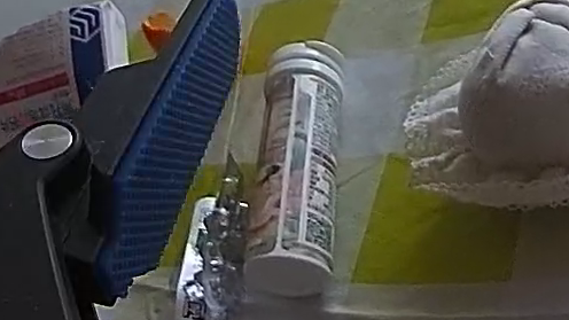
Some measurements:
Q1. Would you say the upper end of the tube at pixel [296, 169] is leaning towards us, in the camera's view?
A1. no

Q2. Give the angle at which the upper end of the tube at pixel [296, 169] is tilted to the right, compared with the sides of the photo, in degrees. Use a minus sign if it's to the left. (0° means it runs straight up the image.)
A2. 6

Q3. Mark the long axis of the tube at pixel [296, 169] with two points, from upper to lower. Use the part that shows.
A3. [310, 39] and [285, 298]

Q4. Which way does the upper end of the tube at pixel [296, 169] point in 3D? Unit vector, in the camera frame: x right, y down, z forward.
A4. (0.11, -0.79, 0.60)

